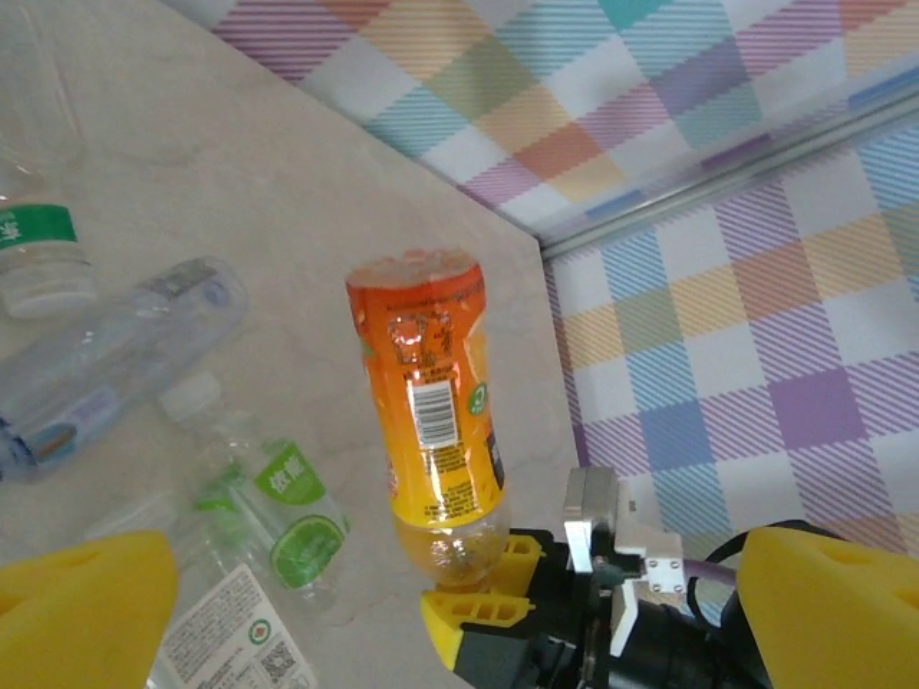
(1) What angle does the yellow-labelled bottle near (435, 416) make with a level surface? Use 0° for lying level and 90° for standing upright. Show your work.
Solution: Ends: upper (409, 251); lower (462, 592)
Axis, lower to upper (right, down, forward): (-0.12, -0.92, -0.37)
Up: (0.80, -0.27, -0.54)
Result: 21°
